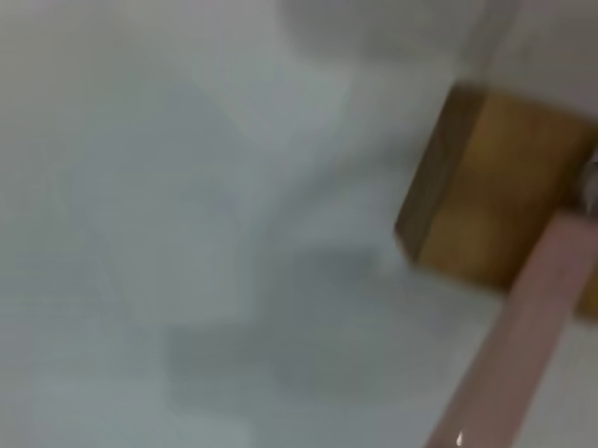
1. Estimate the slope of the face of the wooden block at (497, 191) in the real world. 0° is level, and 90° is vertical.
4 degrees
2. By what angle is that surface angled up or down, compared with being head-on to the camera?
down by 7 degrees
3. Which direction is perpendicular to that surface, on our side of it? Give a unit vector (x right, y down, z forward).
x=-0.03, y=0.15, z=-0.99
